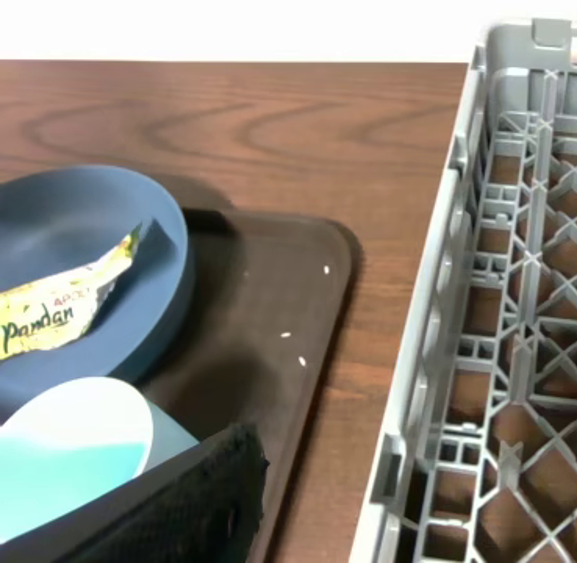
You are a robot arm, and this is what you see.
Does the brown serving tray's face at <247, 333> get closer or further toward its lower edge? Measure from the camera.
closer
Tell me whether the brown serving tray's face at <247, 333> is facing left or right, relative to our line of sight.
left
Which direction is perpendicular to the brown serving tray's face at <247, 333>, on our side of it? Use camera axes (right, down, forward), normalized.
x=-0.33, y=-0.50, z=-0.80
